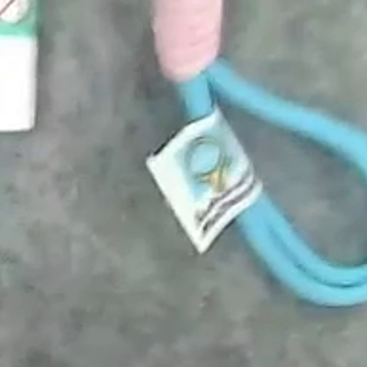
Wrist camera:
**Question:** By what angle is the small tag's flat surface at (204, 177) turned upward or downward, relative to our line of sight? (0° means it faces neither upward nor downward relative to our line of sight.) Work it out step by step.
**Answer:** Normal (right, down, forward): (0.38, 0.18, -0.91)
Result: Down by 11 degrees

